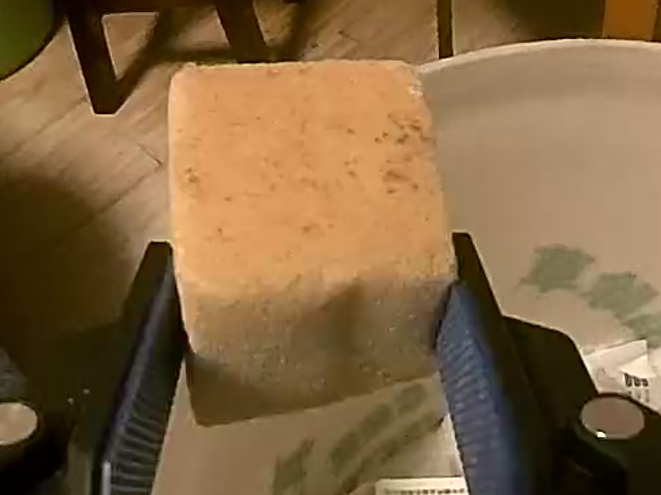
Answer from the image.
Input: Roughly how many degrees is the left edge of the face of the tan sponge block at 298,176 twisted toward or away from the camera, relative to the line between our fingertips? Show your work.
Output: Normal (right, down, forward): [0.12, -0.46, -0.88]
Line between the fingertips: [1.00, 0.00, 0.04]
Result: 5° toward.
